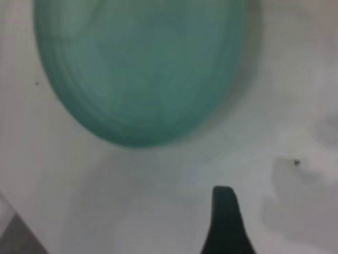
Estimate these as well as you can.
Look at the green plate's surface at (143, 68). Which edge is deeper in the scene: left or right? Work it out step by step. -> Normal (right, down, forward): (-0.38, -0.05, -0.92)
Result: the left edge
